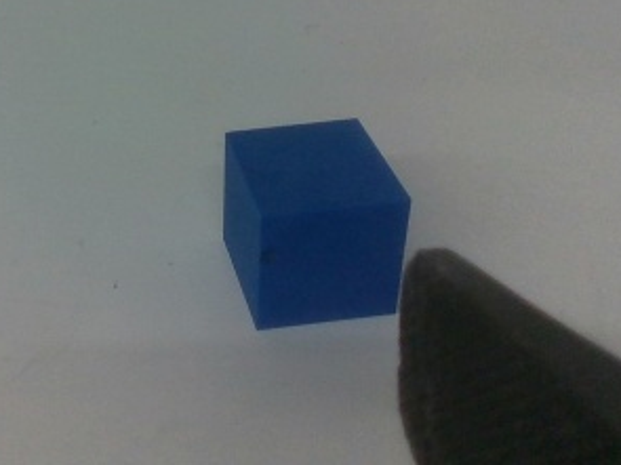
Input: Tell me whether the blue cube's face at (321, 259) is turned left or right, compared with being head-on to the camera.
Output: right
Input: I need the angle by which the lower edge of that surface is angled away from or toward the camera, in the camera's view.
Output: away by 45 degrees
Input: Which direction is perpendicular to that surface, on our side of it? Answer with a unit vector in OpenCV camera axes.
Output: (0.25, 0.67, -0.70)
